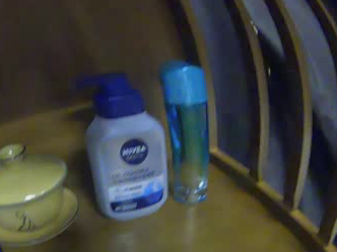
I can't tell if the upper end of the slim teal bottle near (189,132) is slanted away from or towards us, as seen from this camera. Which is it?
towards us

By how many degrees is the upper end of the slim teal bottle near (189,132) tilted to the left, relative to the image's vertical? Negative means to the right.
5

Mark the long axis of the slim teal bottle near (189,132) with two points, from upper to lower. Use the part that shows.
(177,61) and (190,204)

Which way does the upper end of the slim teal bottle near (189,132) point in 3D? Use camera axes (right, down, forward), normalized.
[-0.05, -0.90, -0.43]

